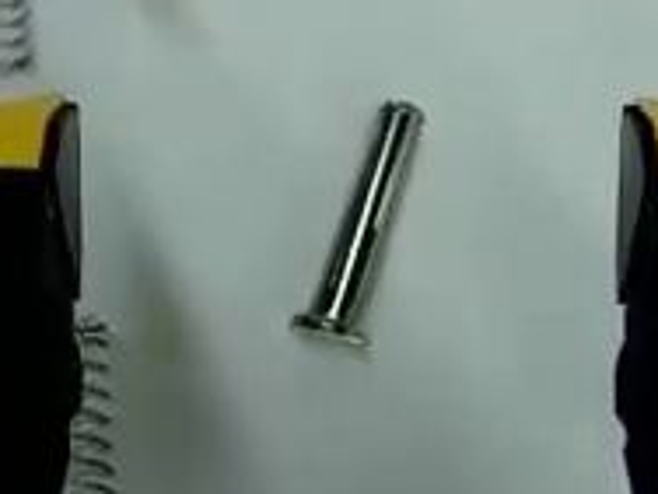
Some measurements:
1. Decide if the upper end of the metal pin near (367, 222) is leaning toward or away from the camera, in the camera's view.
Away from the camera
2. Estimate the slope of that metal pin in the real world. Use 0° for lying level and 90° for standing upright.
2°
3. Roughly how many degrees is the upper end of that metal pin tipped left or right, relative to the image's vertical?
18° right
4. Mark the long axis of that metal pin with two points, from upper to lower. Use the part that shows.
(404, 102) and (327, 340)
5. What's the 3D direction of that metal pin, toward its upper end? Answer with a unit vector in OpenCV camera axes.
[0.30, -0.94, 0.16]
